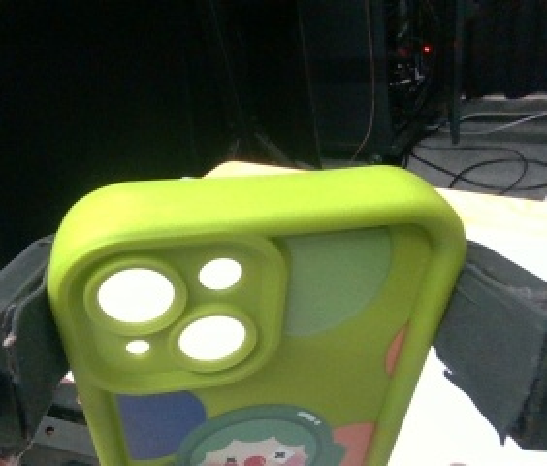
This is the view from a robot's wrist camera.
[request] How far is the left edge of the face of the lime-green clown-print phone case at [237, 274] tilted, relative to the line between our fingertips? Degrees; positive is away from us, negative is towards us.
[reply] -6
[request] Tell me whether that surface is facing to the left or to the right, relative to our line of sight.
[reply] To the right
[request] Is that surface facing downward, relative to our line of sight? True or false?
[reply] True
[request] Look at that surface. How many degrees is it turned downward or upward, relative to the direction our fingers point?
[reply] 10° downward
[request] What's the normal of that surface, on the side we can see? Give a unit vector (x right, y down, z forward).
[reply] x=0.24, y=0.46, z=-0.85
